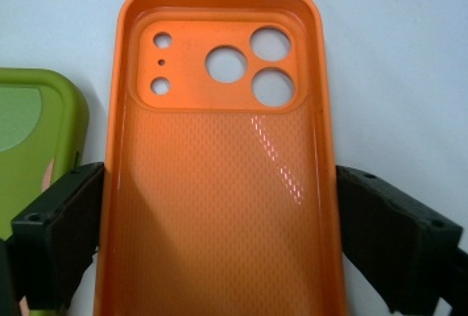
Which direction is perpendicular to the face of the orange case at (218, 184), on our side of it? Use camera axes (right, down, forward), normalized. (0.13, -0.23, -0.96)
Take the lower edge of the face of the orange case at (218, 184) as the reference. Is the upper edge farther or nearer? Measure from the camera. Farther.
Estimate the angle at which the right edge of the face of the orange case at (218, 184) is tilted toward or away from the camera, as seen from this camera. 5° away.
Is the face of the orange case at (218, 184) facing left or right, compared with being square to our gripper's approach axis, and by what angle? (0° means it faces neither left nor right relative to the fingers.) 2° left.
